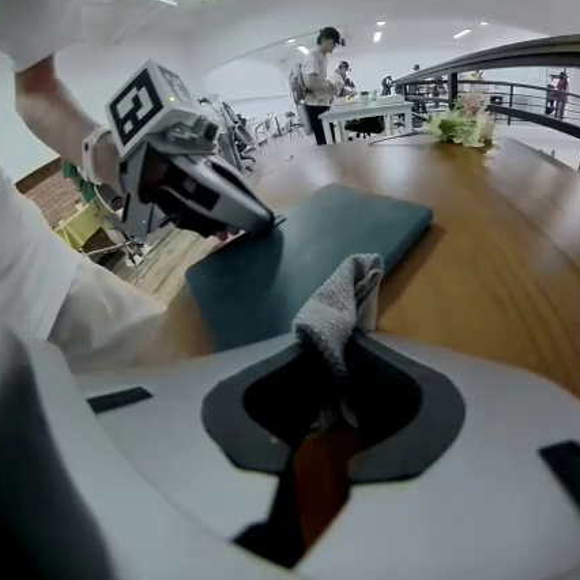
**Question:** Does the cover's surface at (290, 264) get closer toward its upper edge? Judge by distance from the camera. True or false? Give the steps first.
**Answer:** Normal (right, down, forward): [-0.33, -0.59, -0.73]
Result: False

